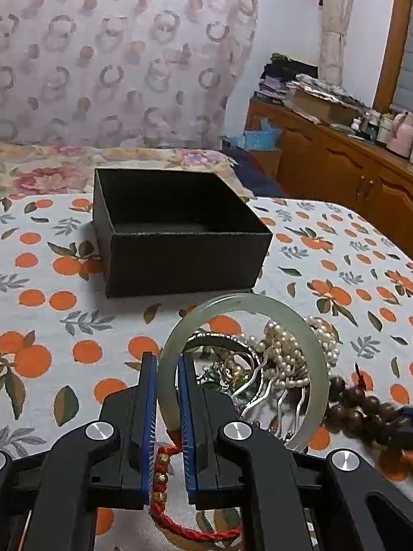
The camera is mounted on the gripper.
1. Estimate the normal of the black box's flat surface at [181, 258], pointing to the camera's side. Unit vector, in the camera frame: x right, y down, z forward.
[0.34, 0.63, -0.70]
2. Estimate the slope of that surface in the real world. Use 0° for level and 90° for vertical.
89 degrees
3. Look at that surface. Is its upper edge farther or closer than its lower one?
Closer
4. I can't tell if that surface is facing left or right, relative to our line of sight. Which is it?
Right
